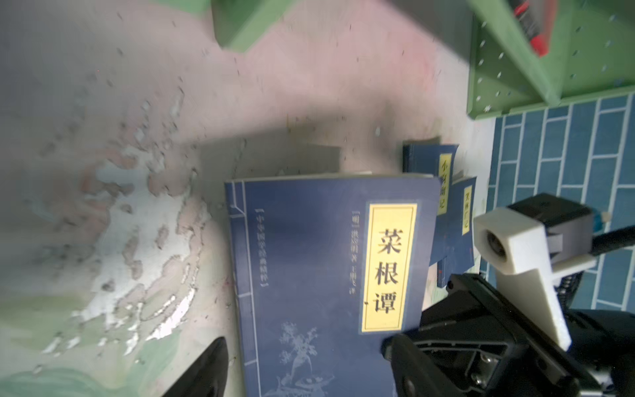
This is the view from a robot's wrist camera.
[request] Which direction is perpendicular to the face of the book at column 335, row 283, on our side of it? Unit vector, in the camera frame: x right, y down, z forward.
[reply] [0.11, 0.20, -0.97]
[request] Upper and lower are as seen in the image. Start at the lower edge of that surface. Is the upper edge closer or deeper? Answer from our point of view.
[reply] closer
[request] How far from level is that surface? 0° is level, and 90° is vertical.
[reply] 36°
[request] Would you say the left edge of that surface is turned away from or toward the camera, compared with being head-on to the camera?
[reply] toward the camera
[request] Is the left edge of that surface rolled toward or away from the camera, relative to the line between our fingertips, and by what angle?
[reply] toward the camera by 4°
